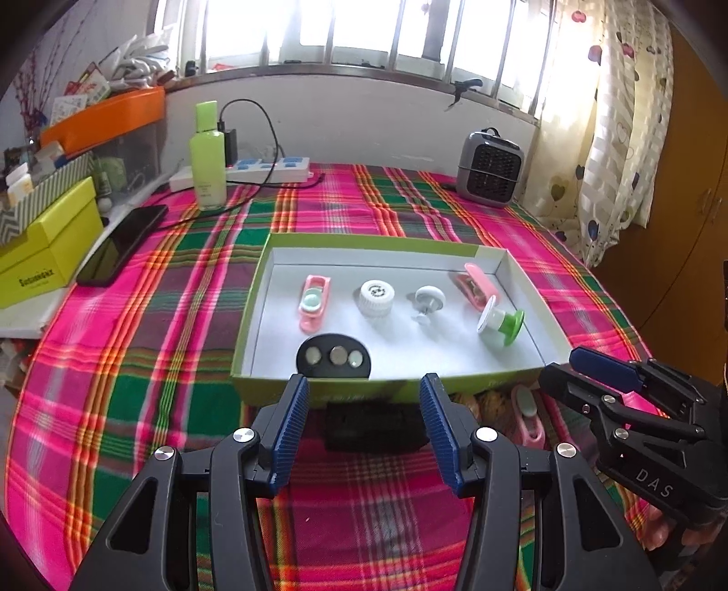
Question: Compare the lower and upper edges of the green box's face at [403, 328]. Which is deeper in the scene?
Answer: upper

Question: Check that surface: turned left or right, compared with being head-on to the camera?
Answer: right

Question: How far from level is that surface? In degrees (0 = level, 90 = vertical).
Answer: 1 deg

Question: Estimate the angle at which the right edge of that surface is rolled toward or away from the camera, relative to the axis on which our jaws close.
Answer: 6 deg away

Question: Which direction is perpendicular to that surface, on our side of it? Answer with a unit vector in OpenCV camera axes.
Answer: x=0.12, y=-0.72, z=-0.68

